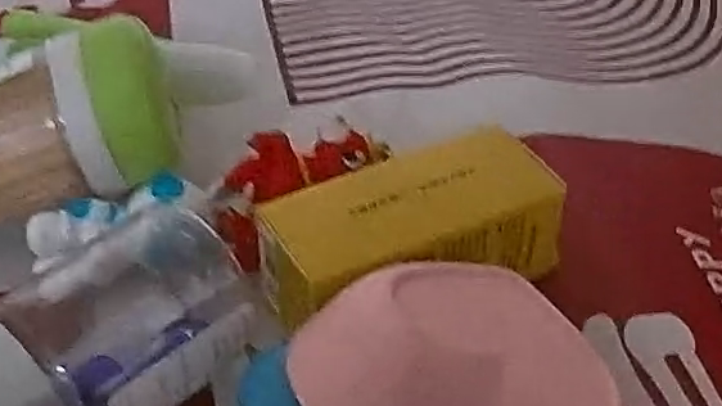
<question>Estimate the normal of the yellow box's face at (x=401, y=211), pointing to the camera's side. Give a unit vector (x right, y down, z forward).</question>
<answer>x=0.02, y=-0.72, z=-0.70</answer>
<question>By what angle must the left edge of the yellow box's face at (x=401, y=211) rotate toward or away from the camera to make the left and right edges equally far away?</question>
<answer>turn it away from the camera by 4°</answer>
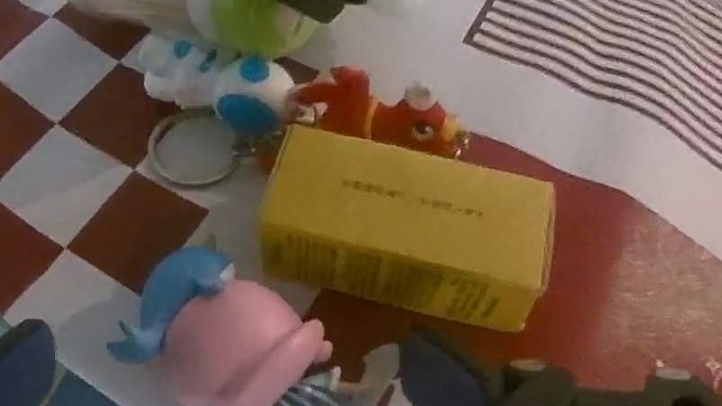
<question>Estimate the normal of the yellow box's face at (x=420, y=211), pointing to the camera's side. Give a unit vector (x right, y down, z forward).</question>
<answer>x=0.04, y=-0.46, z=-0.89</answer>
